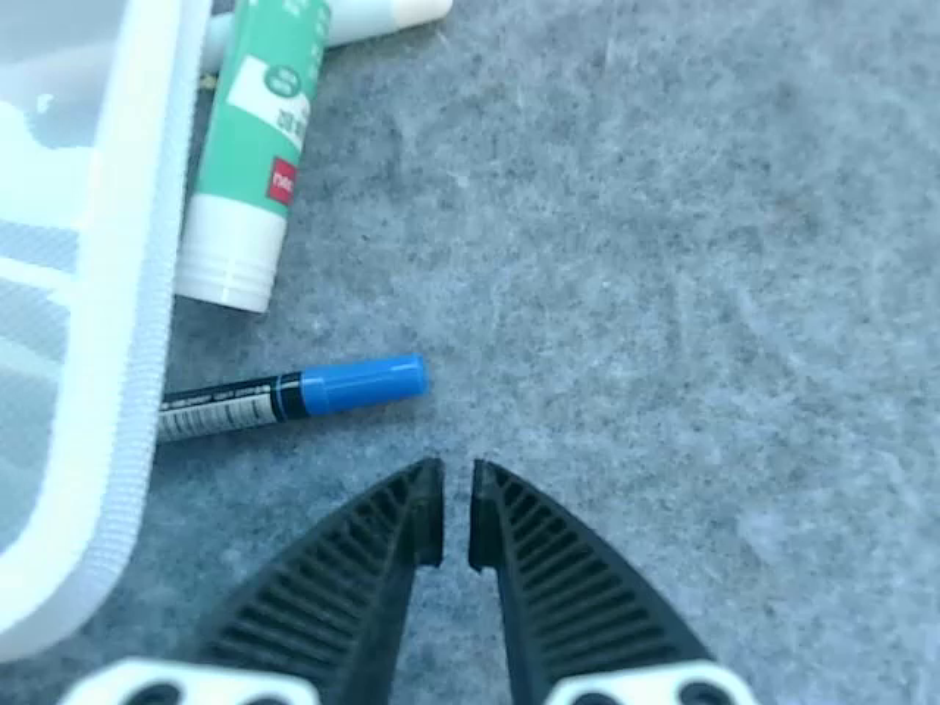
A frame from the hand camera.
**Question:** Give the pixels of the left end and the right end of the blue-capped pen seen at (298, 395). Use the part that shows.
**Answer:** (154, 421) and (426, 372)

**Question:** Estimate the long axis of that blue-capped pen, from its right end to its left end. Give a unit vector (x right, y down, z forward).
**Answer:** x=-0.98, y=0.18, z=0.08

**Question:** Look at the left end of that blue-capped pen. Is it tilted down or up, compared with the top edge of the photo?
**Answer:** down

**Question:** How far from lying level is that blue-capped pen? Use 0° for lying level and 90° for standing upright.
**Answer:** 2 deg

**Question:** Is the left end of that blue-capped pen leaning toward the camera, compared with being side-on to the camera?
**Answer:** nope

